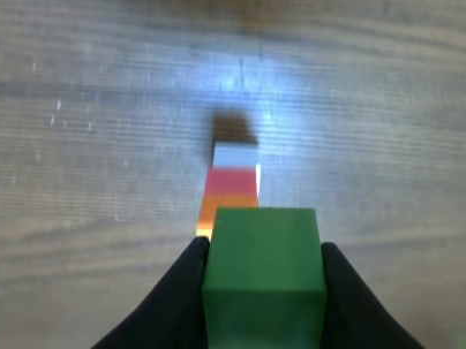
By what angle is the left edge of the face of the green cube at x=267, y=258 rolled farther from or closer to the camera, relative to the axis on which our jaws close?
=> 0°
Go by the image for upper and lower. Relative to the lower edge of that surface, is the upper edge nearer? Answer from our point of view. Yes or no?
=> No
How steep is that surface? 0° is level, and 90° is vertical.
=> 83°
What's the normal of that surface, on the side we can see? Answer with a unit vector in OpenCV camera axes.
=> x=-0.02, y=-0.79, z=-0.62
